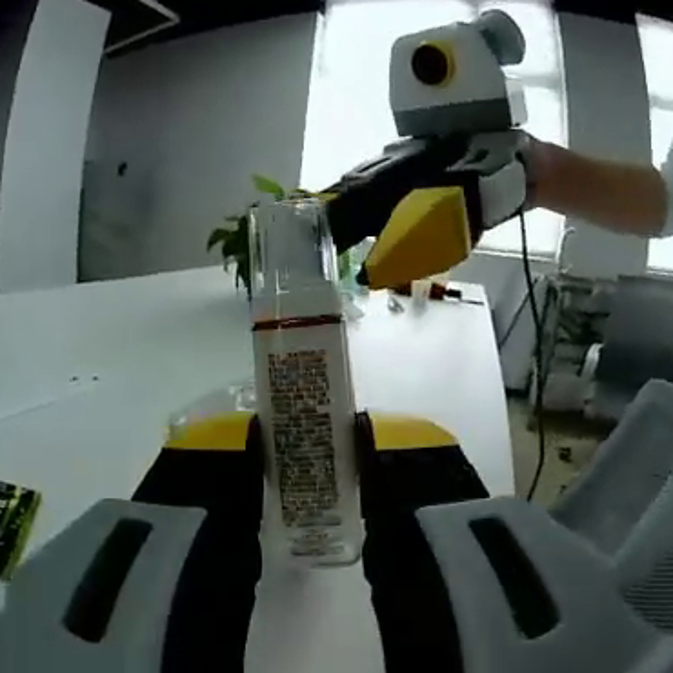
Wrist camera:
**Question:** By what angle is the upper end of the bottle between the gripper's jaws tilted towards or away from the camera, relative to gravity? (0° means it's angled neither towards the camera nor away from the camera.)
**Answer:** 15 degrees away.

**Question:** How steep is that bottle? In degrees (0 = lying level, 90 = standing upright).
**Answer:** 72 degrees.

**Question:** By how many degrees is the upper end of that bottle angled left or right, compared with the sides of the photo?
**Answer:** 4 degrees left.

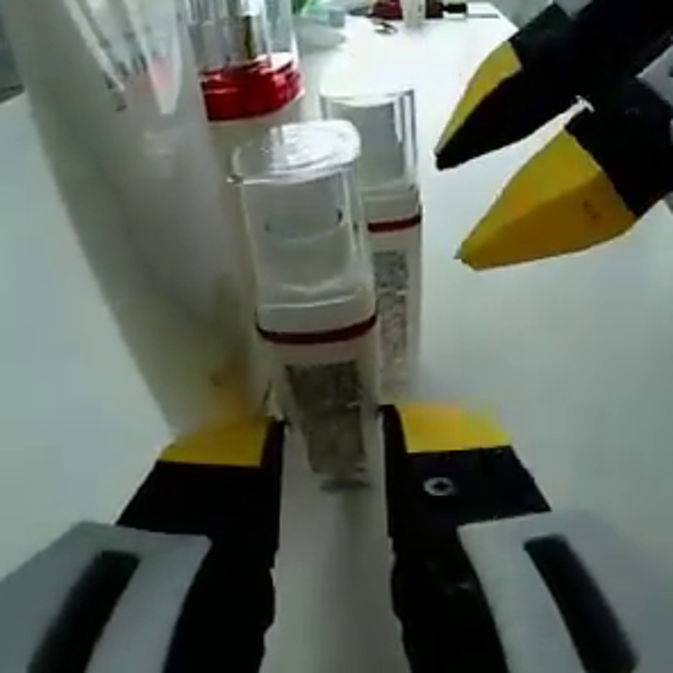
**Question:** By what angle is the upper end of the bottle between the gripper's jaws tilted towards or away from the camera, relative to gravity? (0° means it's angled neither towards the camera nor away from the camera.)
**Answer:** 6 degrees away.

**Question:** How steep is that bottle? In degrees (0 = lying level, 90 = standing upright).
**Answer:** 84 degrees.

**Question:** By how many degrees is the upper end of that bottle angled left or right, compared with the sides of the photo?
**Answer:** 10 degrees left.

